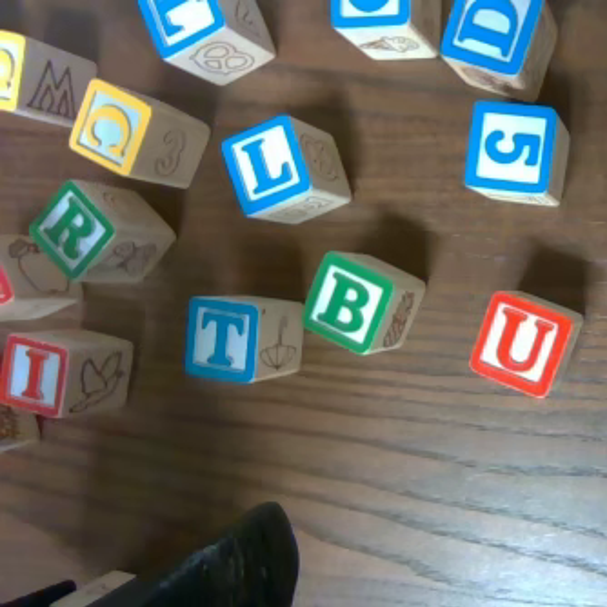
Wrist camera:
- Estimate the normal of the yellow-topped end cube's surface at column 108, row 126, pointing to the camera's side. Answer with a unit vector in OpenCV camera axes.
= (-0.55, 0.04, -0.84)
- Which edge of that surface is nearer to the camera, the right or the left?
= right
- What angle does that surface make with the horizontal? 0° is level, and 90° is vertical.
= 1°
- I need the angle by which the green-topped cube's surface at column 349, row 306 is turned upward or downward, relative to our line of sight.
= 2° down
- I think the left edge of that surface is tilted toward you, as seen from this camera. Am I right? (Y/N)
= N
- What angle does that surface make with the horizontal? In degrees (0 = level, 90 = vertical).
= 0°
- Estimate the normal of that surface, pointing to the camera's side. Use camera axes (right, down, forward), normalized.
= (-0.55, 0.02, -0.83)
